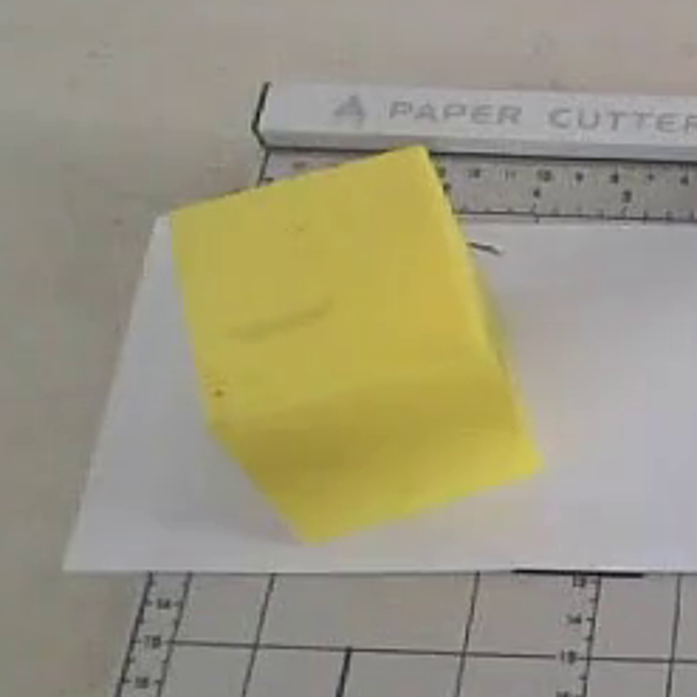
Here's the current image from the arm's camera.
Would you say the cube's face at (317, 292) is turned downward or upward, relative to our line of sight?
upward
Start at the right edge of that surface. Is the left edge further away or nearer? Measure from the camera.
further away
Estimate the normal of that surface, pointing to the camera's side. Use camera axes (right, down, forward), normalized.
[-0.30, -0.52, -0.80]
